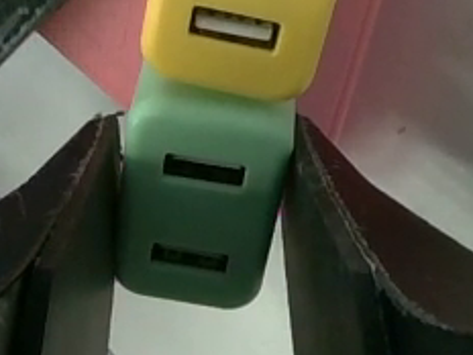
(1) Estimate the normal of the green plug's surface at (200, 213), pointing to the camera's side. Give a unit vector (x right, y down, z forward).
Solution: x=-0.01, y=0.52, z=-0.85
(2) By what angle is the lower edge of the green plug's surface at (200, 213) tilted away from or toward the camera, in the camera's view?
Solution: Away by 34°.
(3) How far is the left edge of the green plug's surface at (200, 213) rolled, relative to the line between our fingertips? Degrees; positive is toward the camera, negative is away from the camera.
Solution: -2
